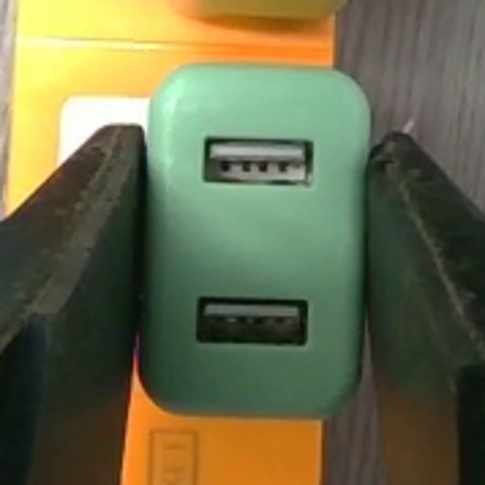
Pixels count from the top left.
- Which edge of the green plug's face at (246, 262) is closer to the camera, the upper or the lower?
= Upper
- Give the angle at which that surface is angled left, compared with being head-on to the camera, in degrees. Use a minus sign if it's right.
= -2
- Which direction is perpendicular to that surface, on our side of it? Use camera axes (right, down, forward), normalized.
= x=0.02, y=0.15, z=-0.99
